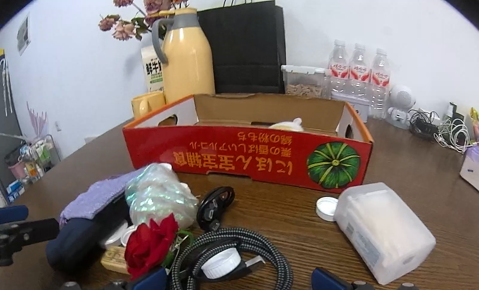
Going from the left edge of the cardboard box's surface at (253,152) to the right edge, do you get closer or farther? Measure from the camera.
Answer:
closer
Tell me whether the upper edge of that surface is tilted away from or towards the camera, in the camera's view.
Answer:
towards
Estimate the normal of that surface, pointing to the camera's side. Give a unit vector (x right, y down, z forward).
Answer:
x=-0.30, y=0.42, z=-0.86
